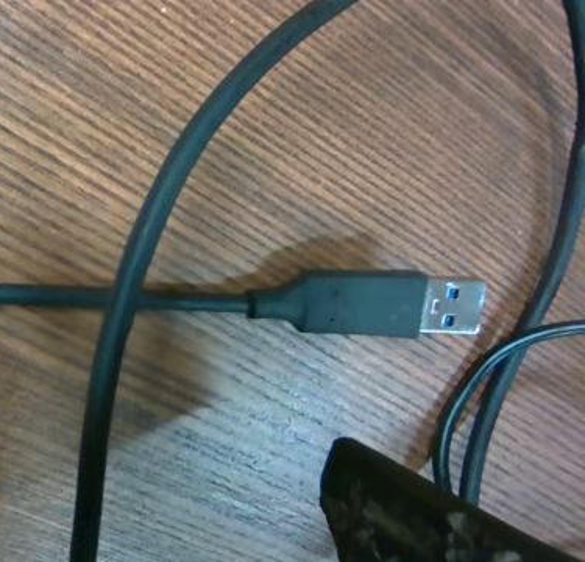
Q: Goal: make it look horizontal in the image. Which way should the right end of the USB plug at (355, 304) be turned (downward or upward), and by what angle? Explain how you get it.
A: Ends: right (484, 308); left (248, 301)
Result: Turn it upward by 2°.
